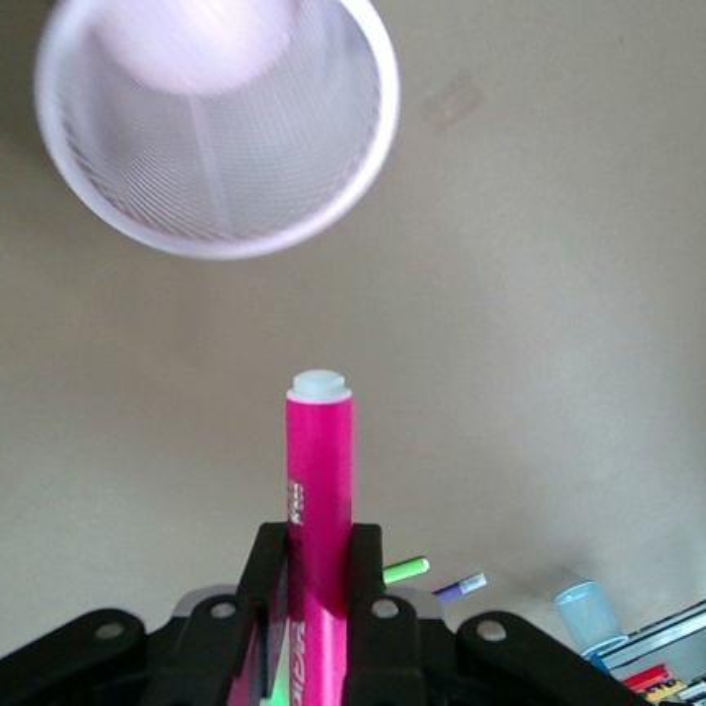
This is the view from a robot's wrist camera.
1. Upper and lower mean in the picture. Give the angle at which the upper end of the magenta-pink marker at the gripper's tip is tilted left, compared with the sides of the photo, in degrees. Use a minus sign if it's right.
0
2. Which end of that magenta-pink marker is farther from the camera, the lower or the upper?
Lower
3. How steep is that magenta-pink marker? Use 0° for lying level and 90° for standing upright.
39 degrees
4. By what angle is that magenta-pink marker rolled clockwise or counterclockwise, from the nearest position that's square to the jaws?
Clockwise by 2 degrees
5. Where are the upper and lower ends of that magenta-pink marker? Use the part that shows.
(319, 370) and (318, 705)
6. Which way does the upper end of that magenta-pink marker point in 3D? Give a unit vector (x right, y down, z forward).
x=0.01, y=-0.98, z=-0.17
